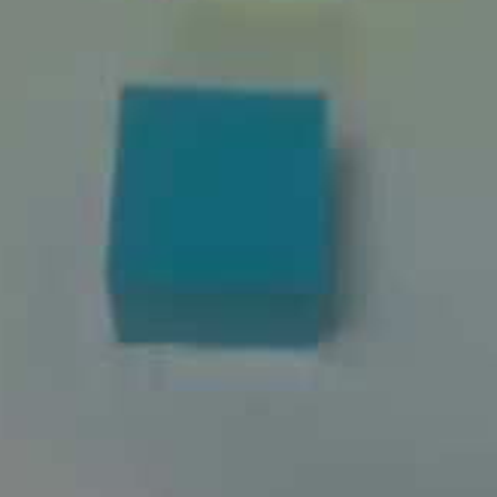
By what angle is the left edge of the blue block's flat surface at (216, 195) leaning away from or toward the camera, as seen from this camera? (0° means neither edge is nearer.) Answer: Toward the camera by 1°
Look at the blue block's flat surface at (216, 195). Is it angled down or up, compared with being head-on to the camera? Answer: Up
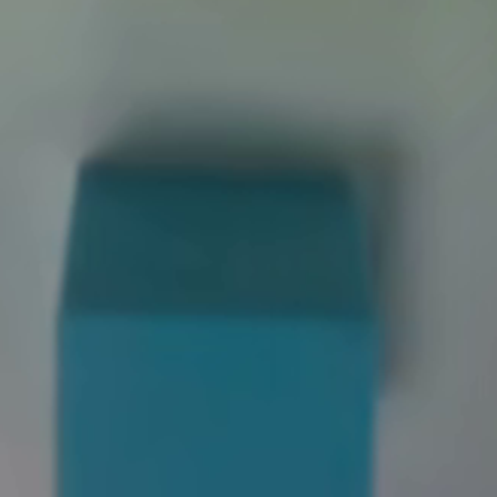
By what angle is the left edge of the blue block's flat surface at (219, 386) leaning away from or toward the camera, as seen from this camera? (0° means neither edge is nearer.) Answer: Toward the camera by 3°
